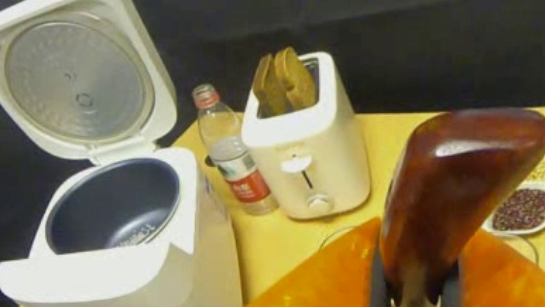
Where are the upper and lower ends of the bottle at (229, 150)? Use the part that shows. (201, 84) and (262, 215)
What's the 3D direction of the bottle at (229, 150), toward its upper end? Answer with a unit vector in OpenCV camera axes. (-0.30, -0.82, -0.49)
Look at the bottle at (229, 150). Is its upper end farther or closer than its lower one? Closer
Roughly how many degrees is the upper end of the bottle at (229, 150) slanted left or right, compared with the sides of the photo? Left by 25 deg
